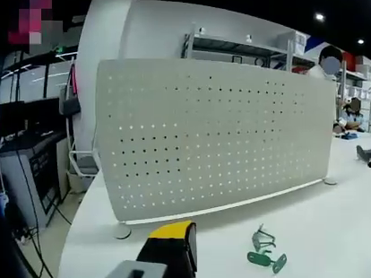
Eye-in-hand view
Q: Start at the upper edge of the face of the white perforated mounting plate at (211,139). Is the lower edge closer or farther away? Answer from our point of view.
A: Farther away
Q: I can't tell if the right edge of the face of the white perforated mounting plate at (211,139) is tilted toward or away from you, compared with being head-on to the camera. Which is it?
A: Away
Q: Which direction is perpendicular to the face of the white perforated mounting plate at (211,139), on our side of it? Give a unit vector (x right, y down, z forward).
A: (0.14, 0.21, -0.97)
